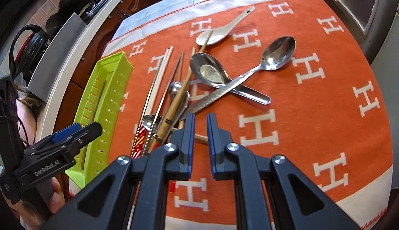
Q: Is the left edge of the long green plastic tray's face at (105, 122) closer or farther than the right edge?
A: closer
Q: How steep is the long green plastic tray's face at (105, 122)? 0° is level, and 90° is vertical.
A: 83 deg
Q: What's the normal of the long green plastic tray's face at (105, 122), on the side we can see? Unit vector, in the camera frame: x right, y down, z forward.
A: x=0.96, y=0.01, z=-0.26
